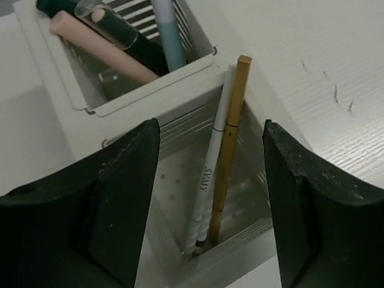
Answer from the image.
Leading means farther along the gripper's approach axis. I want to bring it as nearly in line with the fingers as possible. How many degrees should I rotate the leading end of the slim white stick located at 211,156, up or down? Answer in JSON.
{"turn": "down", "degrees": 69}
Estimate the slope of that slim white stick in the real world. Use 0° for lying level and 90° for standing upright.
49 degrees
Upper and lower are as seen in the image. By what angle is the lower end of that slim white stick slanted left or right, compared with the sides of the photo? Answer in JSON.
{"direction": "left", "degrees": 13}
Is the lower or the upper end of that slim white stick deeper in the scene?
the lower end
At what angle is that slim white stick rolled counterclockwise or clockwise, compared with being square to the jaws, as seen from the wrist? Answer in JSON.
{"direction": "clockwise", "degrees": 13}
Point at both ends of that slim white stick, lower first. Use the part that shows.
188,257 and 233,65
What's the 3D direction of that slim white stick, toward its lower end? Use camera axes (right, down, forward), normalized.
(-0.14, 0.76, 0.63)
